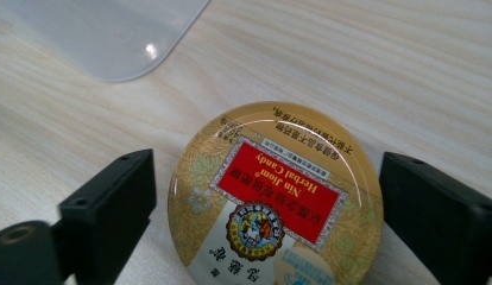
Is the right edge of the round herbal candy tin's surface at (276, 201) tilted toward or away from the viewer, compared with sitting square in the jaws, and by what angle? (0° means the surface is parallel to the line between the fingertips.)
Toward the viewer by 4 deg
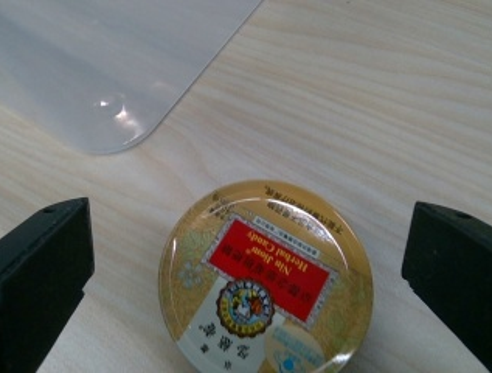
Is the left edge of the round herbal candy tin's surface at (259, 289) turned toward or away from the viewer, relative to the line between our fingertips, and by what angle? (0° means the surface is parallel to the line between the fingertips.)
Away from the viewer by 4 deg
